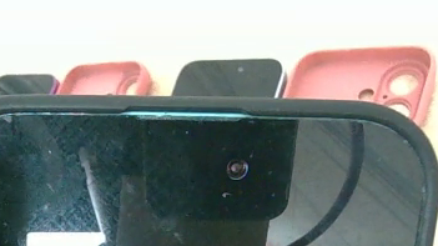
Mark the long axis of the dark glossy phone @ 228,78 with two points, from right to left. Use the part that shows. 285,76 and 172,80
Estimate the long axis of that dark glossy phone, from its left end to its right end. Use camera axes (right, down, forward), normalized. (0.90, 0.02, -0.44)
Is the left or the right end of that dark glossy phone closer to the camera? right
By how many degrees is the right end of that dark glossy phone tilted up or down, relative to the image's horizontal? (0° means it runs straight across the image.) 2 degrees up
